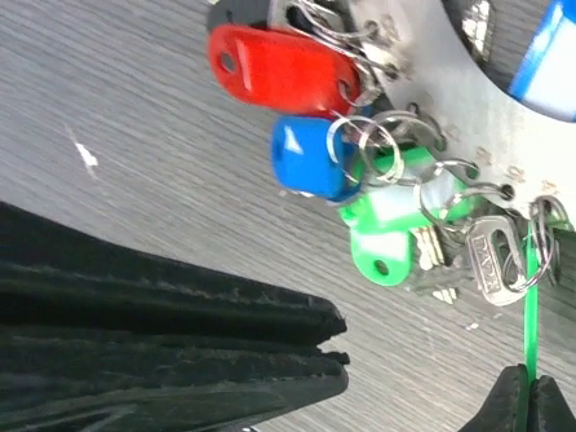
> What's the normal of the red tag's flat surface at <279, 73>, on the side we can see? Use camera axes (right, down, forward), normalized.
x=-0.69, y=0.32, z=-0.65
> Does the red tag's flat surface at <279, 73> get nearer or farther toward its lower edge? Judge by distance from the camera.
Farther.
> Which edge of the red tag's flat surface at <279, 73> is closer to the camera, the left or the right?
Right.
